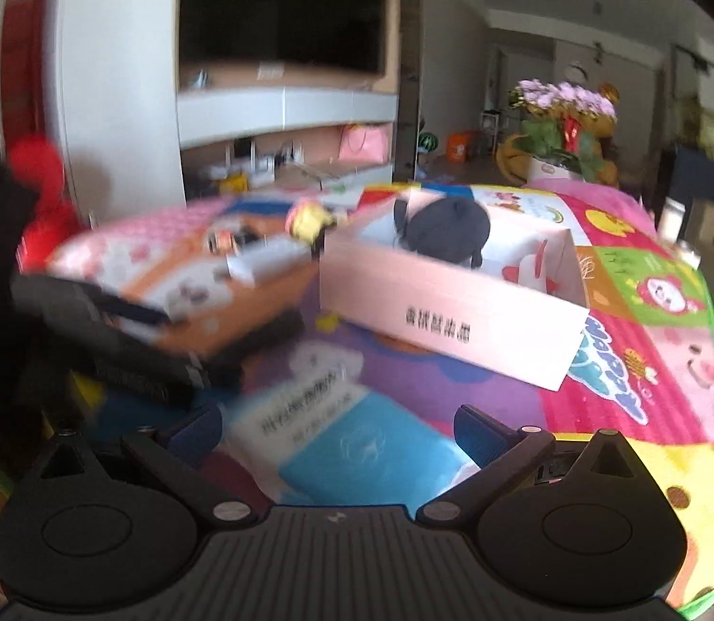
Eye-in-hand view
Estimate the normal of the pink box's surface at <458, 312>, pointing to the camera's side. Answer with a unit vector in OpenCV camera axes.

x=-0.46, y=0.44, z=-0.78

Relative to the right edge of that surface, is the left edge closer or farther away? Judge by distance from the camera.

Farther away

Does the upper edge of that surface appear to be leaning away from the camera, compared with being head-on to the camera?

No

